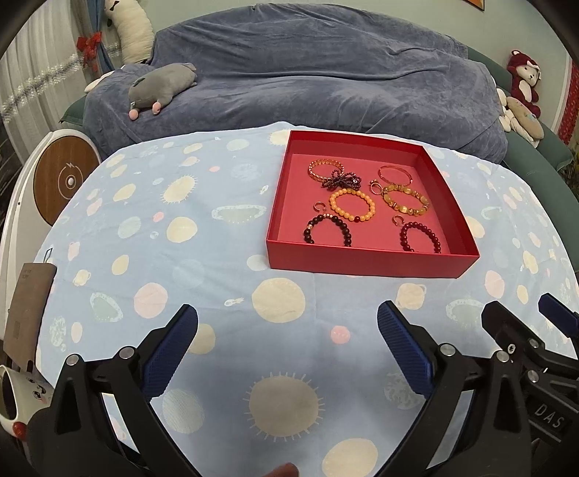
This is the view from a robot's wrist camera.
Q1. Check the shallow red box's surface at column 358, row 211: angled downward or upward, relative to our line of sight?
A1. up

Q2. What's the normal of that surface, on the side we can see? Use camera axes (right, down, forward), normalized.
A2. (-0.02, -0.61, -0.79)

